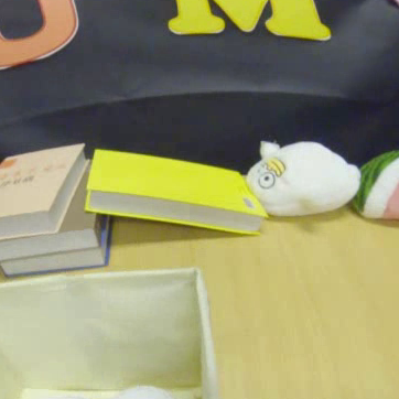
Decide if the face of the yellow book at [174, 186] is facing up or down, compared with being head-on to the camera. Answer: up
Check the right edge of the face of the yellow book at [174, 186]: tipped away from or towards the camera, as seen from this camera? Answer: away
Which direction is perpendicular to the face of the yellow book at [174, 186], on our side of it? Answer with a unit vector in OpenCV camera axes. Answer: x=0.31, y=-0.84, z=-0.44
